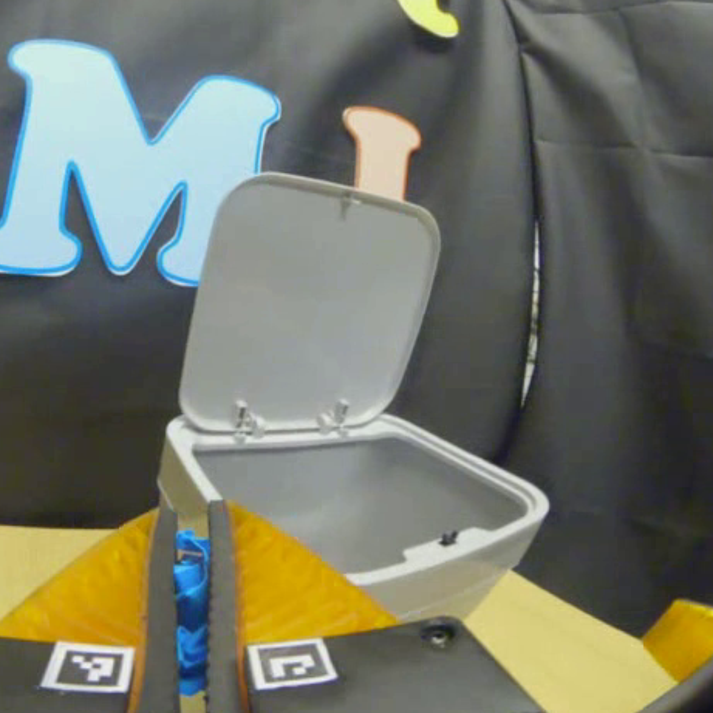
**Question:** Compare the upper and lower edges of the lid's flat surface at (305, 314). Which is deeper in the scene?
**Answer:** the lower edge

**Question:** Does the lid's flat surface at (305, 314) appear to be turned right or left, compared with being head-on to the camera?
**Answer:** right

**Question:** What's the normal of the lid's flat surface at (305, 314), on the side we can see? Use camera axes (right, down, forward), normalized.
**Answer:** (0.59, 0.33, -0.74)

